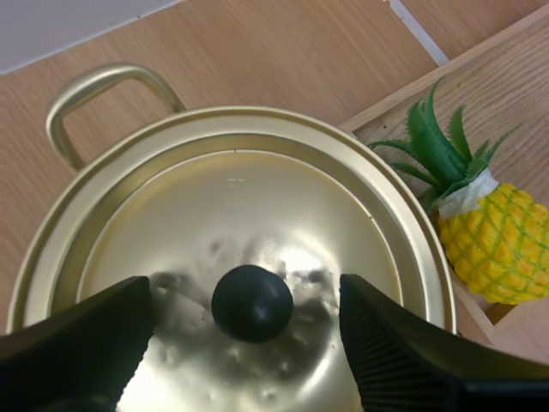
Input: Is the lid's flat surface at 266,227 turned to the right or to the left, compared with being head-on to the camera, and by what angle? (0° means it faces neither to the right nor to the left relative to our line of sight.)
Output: 6 deg right.
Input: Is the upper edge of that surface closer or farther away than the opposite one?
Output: Farther away.
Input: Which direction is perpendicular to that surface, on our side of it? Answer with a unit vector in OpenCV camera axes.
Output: [0.13, -0.31, -0.94]
